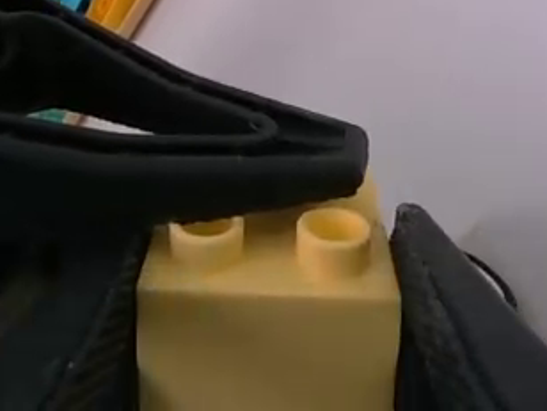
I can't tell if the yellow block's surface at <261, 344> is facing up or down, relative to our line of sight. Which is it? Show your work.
Normal (right, down, forward): x=0.02, y=0.47, z=-0.88
Result: Down.
